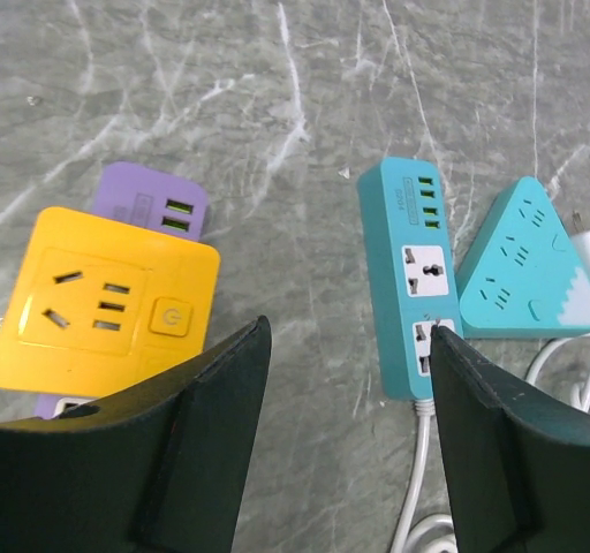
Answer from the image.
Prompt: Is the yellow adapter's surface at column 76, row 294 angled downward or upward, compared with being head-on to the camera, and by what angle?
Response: 9° upward.

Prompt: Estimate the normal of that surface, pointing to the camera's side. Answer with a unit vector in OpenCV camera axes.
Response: (0.36, -0.19, -0.91)

